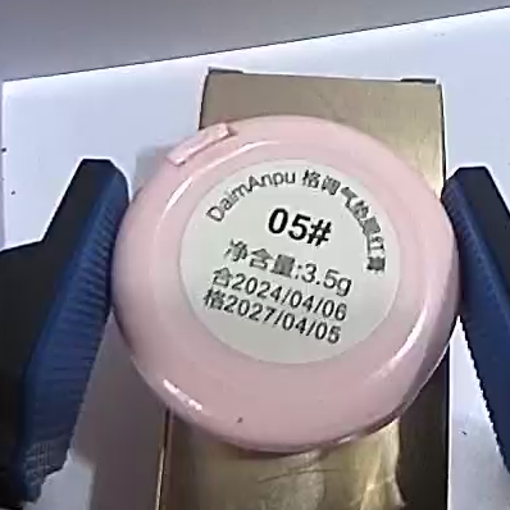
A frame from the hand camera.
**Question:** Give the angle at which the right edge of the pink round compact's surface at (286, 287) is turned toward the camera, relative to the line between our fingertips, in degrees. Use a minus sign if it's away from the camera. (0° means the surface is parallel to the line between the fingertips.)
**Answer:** -1

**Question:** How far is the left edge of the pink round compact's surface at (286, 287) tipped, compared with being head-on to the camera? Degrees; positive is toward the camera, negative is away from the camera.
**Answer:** 3

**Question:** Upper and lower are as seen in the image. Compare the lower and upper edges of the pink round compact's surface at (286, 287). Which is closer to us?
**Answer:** lower

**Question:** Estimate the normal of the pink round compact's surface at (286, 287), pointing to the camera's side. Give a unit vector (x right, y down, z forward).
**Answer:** x=0.01, y=-0.24, z=-0.97

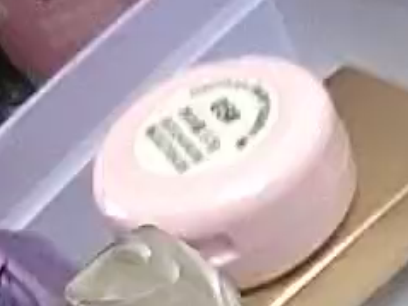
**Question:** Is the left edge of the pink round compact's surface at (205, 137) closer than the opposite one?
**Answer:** no

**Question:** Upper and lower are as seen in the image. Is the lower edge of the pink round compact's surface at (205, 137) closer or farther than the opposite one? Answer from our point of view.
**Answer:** closer

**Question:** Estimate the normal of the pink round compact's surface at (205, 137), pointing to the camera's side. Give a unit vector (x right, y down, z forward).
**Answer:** x=-0.37, y=-0.70, z=-0.61

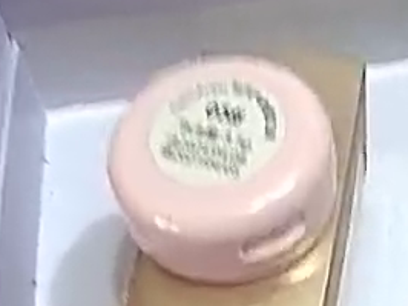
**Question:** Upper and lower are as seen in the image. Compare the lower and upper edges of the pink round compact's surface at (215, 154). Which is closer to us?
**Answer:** lower

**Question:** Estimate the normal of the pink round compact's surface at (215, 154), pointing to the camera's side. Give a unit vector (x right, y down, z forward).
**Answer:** x=-0.13, y=-0.58, z=-0.80

